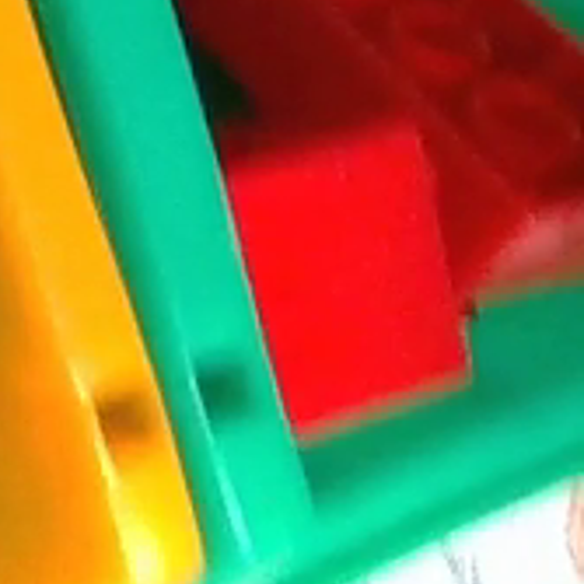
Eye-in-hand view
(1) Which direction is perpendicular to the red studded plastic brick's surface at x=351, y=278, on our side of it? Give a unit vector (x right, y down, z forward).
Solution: (0.69, 0.07, -0.72)
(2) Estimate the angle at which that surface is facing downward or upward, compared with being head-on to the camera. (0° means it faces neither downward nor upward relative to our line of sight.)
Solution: 5 degrees down
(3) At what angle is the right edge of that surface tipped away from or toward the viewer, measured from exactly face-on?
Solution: 46 degrees away
